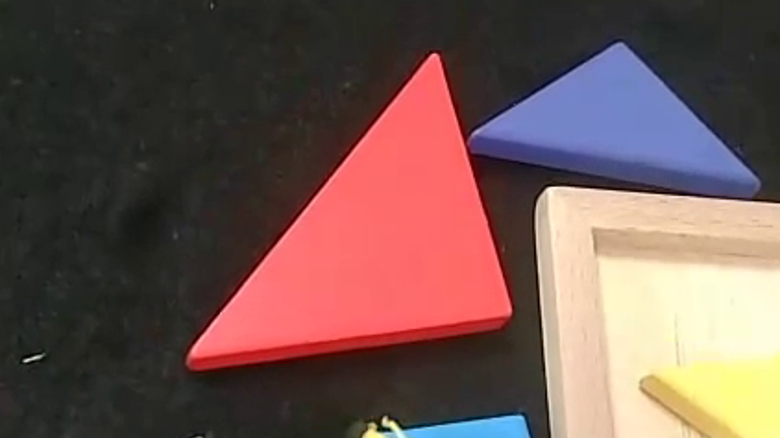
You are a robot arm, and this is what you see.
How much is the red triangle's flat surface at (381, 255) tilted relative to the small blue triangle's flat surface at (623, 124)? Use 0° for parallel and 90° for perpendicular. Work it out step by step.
Normal (right, down, forward): (0.19, -0.44, -0.88)
Other normal: (0.19, -0.49, -0.85)
Result: 3°
